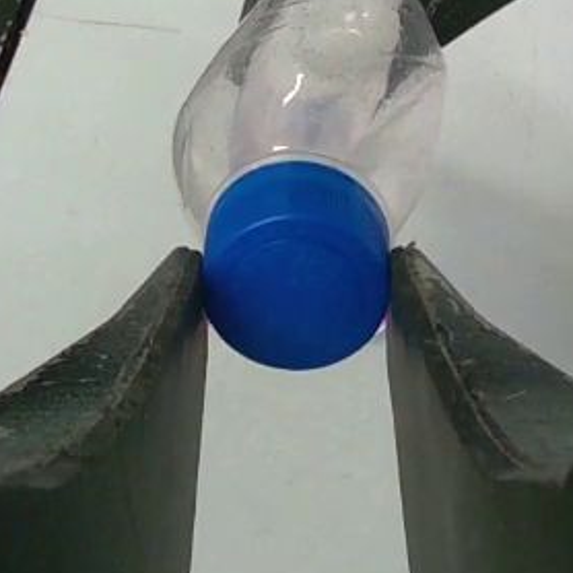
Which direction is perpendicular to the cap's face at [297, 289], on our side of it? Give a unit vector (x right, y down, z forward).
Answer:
x=-0.02, y=0.43, z=-0.90
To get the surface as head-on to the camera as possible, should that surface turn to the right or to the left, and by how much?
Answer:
0 degrees
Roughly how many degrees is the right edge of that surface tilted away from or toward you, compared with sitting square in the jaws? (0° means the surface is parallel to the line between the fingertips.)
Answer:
0 degrees
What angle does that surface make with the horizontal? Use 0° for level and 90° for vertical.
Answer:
43 degrees
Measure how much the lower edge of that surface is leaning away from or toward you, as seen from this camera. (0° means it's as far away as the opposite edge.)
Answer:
Away by 26 degrees
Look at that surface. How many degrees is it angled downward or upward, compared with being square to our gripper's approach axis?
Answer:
Up by 33 degrees
